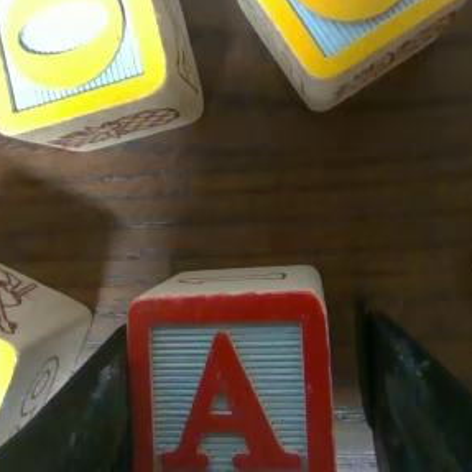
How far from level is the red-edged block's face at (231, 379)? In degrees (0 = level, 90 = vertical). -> 2°
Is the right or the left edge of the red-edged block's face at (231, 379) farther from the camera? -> The left edge
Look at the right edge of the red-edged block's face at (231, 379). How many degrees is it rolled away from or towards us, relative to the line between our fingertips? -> 7° towards us
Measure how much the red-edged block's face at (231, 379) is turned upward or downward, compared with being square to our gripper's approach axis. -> 30° upward
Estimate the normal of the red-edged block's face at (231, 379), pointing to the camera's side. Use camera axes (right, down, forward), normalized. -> x=-0.13, y=0.02, z=-0.99
